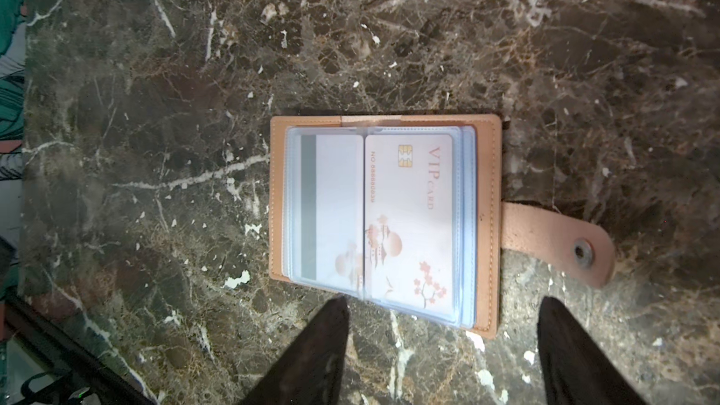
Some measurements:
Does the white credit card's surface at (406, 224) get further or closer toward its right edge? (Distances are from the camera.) closer
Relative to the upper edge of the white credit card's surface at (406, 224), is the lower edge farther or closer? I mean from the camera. farther
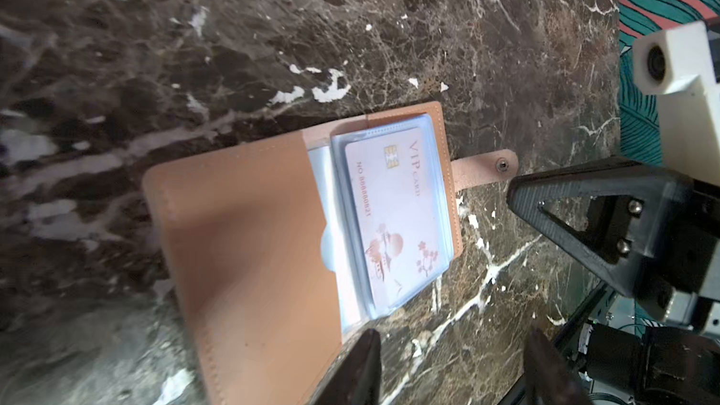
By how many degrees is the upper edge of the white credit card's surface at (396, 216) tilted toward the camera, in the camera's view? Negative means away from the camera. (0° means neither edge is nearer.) 9
